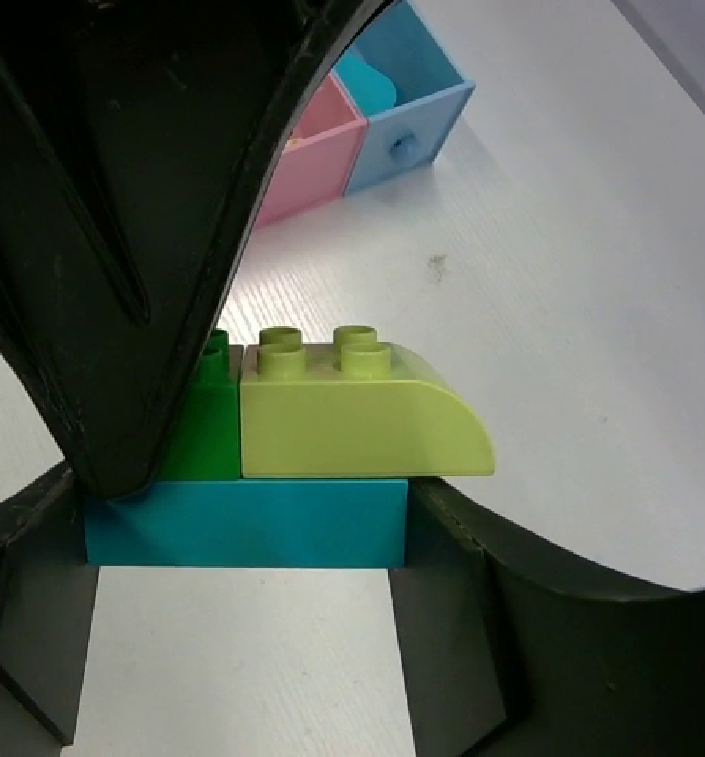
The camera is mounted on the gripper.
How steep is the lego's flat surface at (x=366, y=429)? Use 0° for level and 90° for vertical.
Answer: 30°
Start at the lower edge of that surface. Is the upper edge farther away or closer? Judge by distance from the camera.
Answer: closer
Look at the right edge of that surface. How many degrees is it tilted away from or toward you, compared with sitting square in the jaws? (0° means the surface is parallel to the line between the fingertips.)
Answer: 0°
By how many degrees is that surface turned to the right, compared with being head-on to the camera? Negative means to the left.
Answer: 10
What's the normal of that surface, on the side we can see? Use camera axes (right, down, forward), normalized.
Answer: (0.15, 0.19, -0.97)
